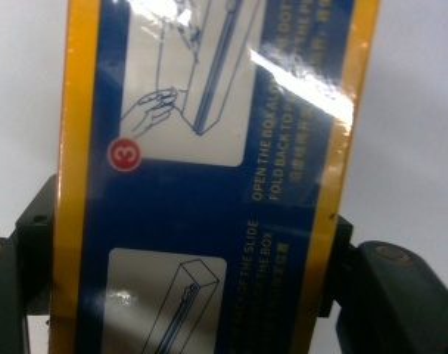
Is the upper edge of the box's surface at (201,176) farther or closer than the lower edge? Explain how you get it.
Normal (right, down, forward): x=0.19, y=0.17, z=-0.97
Result: Closer
